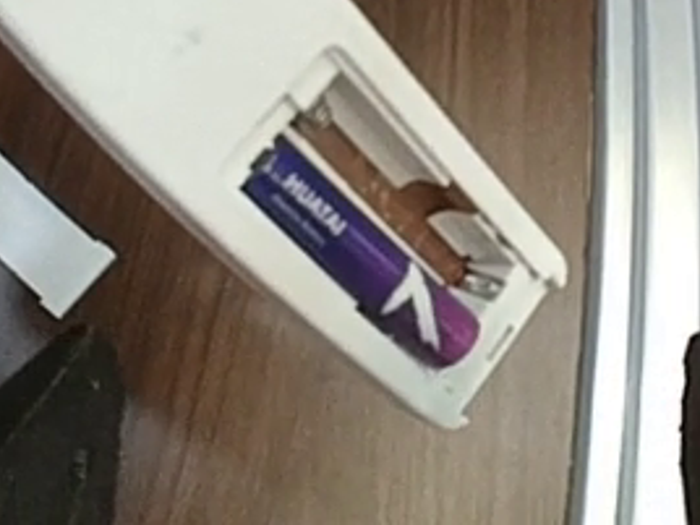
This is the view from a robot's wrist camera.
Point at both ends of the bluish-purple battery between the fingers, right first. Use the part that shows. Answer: 463,356 and 259,158
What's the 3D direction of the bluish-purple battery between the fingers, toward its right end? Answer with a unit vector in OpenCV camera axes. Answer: x=0.63, y=0.62, z=0.46
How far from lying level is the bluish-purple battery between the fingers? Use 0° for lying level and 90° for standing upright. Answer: 27 degrees
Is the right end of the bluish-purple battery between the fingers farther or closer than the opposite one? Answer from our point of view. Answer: farther
